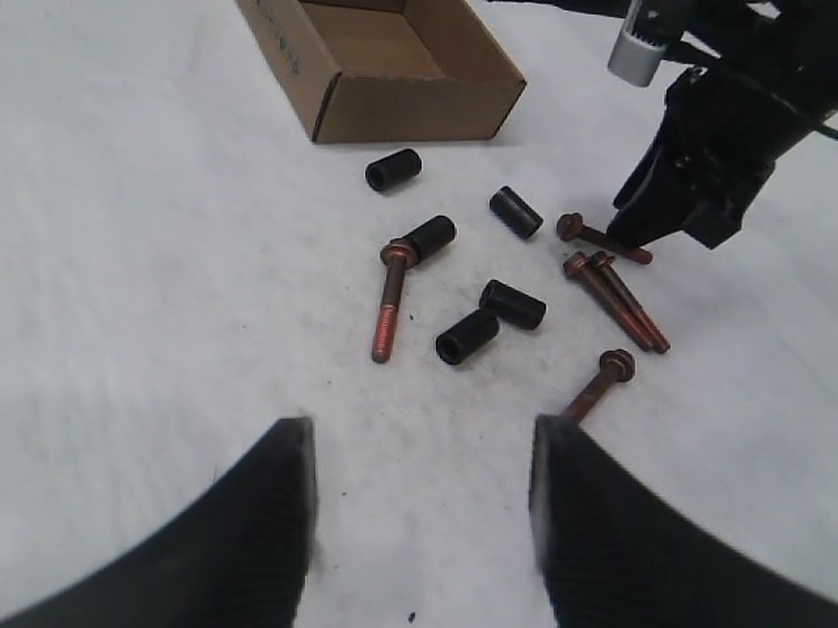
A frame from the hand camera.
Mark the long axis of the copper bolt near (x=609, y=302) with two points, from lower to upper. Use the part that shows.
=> (x=652, y=348) and (x=569, y=258)
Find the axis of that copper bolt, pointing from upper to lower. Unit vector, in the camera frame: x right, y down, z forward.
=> x=0.61, y=0.76, z=-0.23
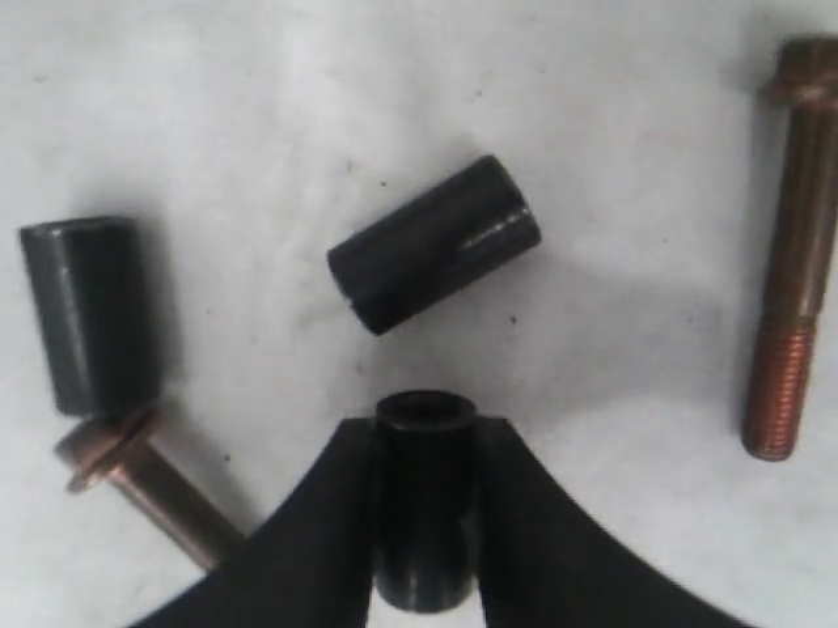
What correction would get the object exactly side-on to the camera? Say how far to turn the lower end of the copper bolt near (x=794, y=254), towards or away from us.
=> turn it towards us by 14 deg
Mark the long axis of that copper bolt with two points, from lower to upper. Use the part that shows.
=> (x=777, y=462) and (x=812, y=36)
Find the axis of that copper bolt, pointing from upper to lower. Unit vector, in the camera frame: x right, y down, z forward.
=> x=0.07, y=0.95, z=0.30
